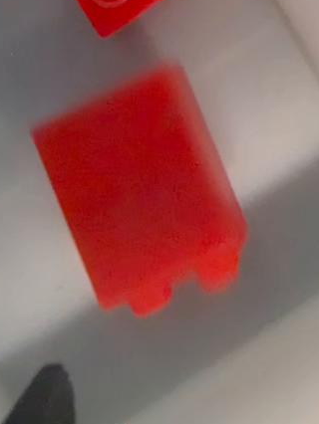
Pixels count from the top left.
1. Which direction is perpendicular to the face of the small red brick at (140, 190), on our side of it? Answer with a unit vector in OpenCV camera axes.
[-0.07, 0.23, -0.97]
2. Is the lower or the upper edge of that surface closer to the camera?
Upper
